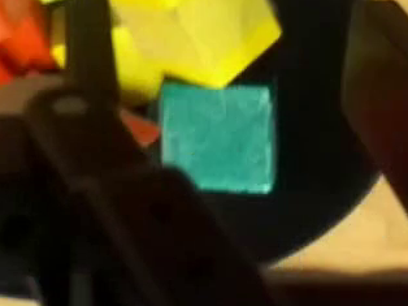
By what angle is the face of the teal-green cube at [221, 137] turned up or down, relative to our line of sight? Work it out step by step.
Normal (right, down, forward): (-0.33, -0.14, -0.93)
Result: up by 10°

